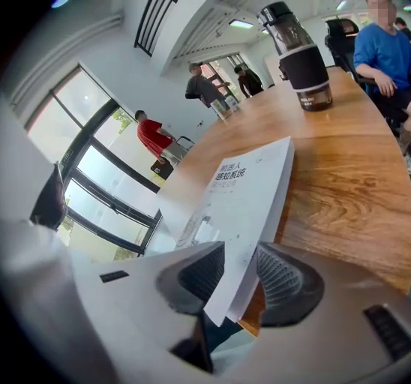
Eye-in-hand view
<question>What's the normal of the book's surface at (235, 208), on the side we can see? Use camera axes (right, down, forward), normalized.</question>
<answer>x=-0.75, y=-0.51, z=-0.42</answer>
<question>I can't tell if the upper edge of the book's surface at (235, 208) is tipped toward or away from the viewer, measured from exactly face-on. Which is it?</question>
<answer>away from the viewer</answer>
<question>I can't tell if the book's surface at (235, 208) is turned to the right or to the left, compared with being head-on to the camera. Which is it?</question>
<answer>to the left</answer>
